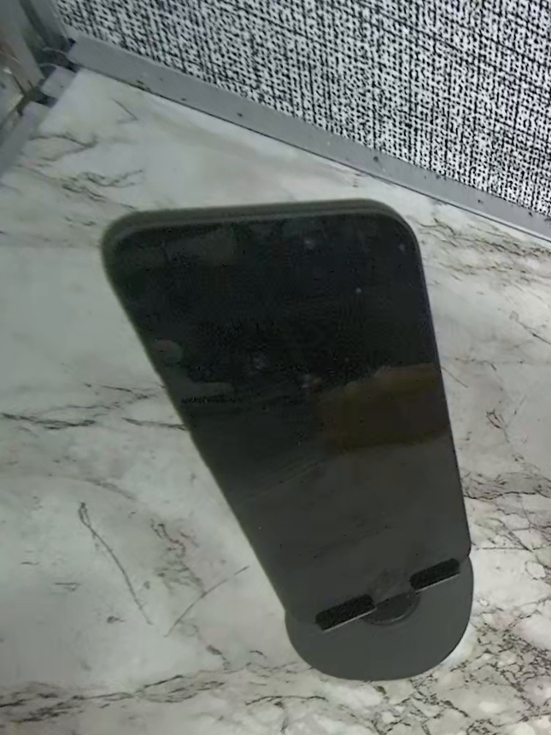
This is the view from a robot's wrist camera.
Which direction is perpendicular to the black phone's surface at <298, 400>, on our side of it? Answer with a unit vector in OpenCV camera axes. x=0.19, y=0.47, z=-0.86
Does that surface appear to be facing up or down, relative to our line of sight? down
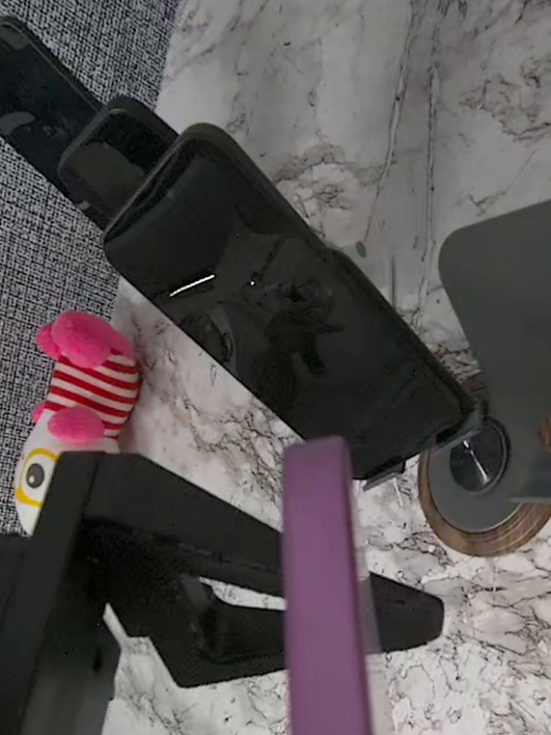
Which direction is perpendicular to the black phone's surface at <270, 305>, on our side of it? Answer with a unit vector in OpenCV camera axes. x=-0.17, y=0.65, z=-0.74
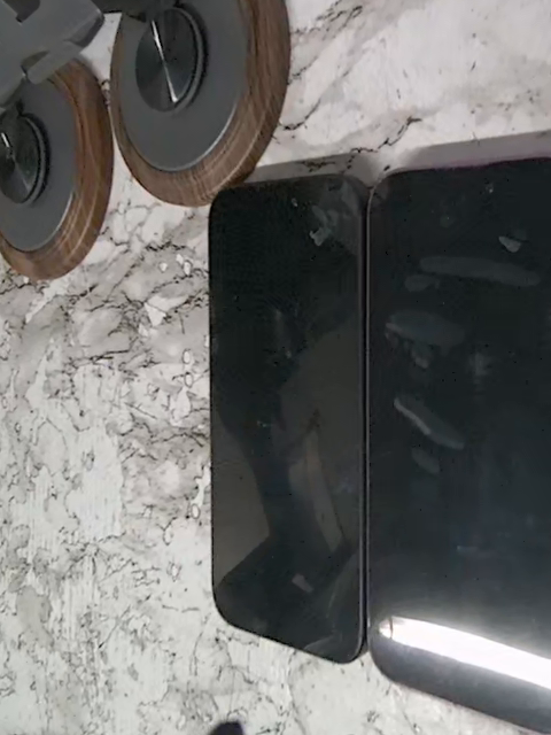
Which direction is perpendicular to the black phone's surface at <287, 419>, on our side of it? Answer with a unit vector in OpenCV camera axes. x=-0.70, y=0.06, z=-0.71
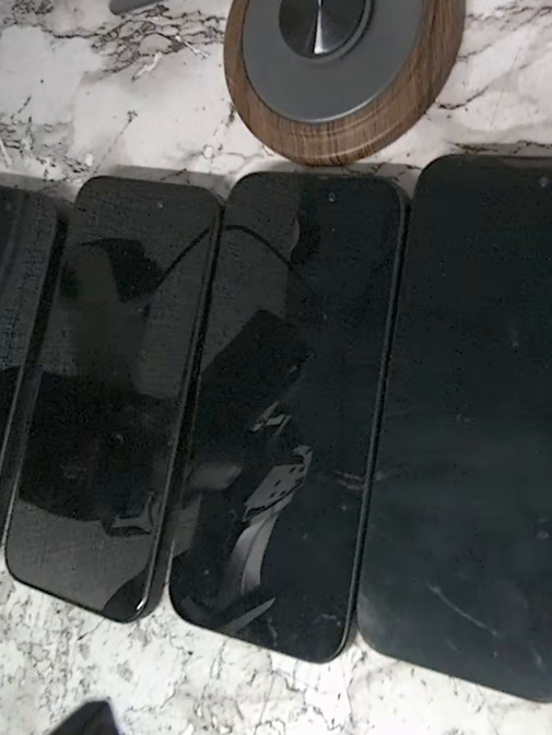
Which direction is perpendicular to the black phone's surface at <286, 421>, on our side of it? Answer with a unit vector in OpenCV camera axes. x=-0.57, y=-0.09, z=-0.82
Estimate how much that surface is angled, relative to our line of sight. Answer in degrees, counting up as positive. 2
